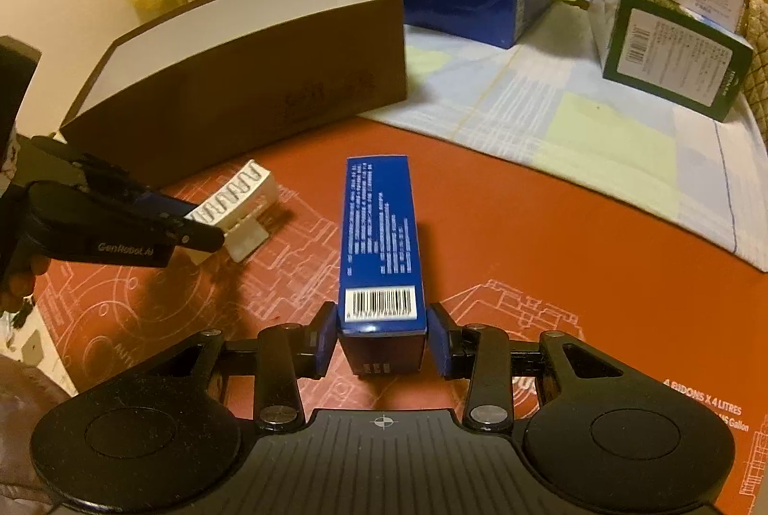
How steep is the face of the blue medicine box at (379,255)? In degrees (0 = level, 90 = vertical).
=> 7°
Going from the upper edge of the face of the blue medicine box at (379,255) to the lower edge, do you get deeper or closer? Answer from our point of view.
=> closer
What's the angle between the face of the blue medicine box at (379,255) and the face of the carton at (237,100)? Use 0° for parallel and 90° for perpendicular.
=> 86°
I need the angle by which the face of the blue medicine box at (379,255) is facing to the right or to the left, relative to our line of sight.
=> 2° to the left
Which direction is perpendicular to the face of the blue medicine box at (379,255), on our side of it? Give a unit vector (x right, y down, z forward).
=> (-0.02, -0.59, -0.81)
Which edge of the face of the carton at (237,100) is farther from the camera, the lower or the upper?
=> the lower edge
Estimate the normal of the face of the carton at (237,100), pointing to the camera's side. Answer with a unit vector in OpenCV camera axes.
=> (0.36, 0.79, -0.50)
